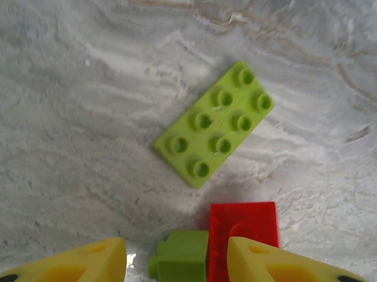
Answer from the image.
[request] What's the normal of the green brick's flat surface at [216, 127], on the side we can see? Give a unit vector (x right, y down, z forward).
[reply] (0.37, 0.00, -0.93)
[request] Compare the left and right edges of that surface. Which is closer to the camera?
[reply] Left
